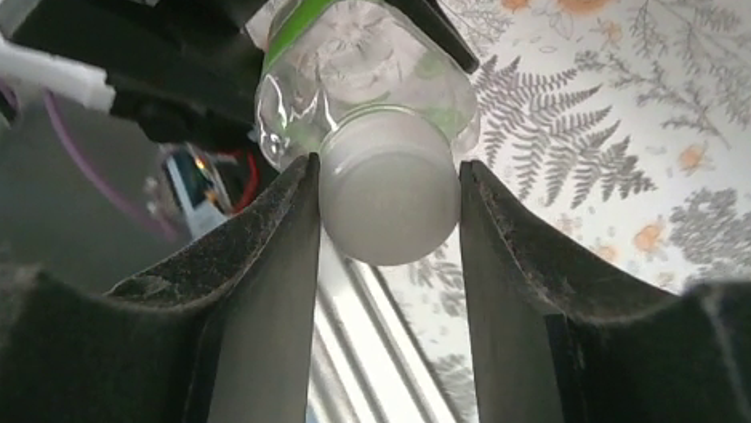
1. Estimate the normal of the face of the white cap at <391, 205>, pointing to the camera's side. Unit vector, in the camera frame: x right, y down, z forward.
(0.11, 0.51, -0.85)
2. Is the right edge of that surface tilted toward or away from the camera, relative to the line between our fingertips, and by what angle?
9° away
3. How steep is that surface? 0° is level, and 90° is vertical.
56°
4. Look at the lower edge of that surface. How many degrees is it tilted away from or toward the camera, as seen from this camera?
31° away
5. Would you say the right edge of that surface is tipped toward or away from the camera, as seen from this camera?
away
